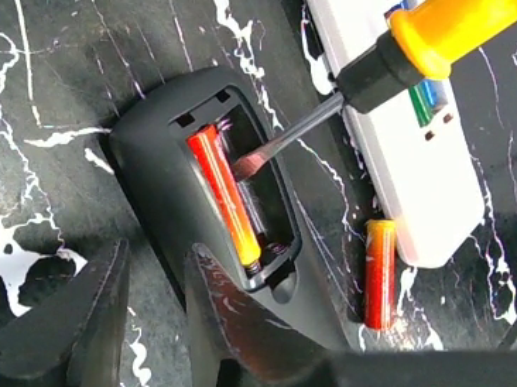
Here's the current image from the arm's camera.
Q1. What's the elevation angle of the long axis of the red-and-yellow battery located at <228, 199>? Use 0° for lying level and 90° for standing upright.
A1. 1°.

